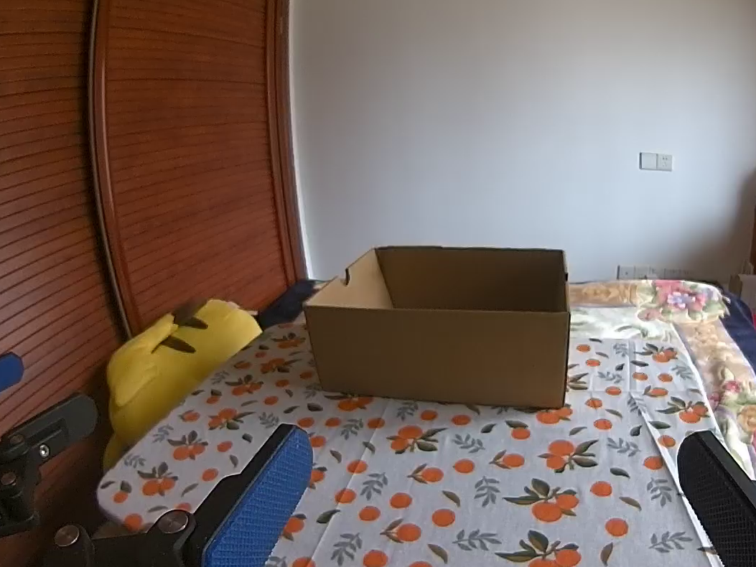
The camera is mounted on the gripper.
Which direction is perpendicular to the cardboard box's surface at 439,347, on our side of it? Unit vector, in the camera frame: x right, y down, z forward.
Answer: (-0.34, 0.39, -0.86)
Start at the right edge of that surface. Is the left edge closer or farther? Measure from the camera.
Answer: farther
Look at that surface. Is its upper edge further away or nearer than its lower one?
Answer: nearer
